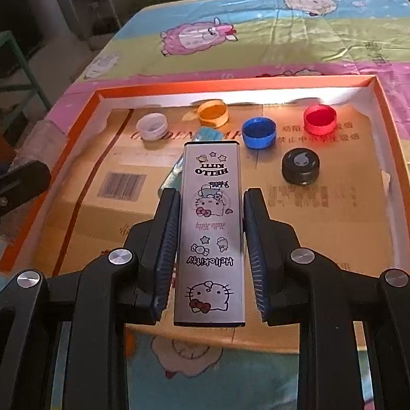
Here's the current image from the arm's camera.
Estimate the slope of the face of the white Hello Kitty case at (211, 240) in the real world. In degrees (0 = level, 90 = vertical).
11 degrees.

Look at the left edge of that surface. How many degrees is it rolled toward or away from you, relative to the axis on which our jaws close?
3 degrees away from me.

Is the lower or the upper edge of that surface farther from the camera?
The upper edge.

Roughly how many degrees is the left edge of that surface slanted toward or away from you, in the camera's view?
4 degrees away from me.

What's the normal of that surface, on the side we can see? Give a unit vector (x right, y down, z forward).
[-0.08, -0.41, -0.91]

